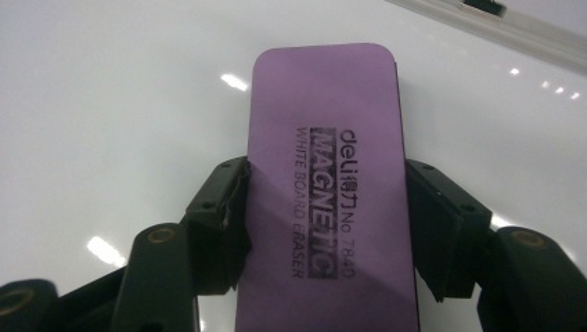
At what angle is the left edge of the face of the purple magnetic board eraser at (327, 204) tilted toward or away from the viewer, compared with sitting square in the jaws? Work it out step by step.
Normal (right, down, forward): x=-0.12, y=-0.26, z=-0.96
Line between the fingertips: x=1.00, y=0.01, z=0.01
Result: 8 deg away
